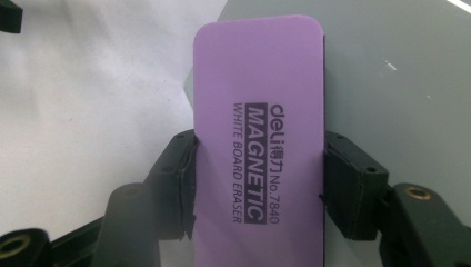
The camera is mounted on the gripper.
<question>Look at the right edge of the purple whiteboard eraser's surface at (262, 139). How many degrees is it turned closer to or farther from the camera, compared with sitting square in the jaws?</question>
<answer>11 deg closer</answer>
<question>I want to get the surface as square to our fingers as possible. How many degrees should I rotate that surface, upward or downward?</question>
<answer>turn it 19 deg down</answer>
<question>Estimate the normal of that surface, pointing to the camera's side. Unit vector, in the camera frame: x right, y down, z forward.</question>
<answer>(-0.19, -0.02, -0.98)</answer>
